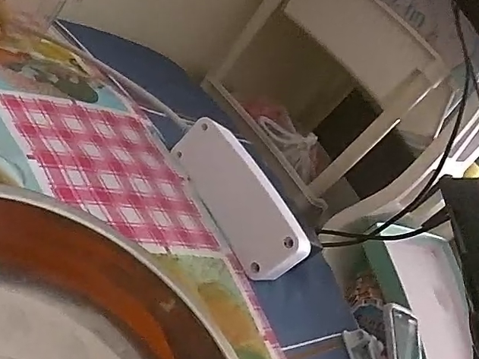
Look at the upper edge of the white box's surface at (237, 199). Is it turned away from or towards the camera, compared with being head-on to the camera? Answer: Away.
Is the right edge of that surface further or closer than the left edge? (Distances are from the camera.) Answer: Closer.
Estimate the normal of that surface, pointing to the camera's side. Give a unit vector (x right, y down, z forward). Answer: x=-0.42, y=-0.17, z=-0.89
